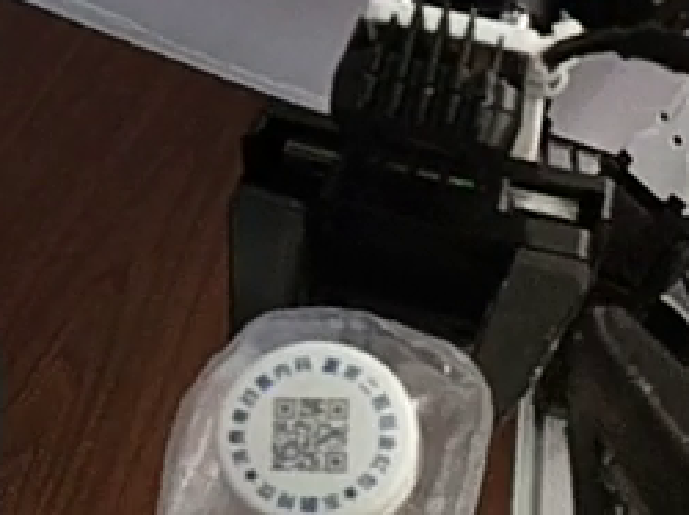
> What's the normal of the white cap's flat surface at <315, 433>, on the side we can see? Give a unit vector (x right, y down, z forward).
x=-0.09, y=-0.36, z=-0.93
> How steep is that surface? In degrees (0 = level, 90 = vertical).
31°
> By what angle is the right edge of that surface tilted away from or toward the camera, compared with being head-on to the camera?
toward by 7°
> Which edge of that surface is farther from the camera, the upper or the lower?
upper
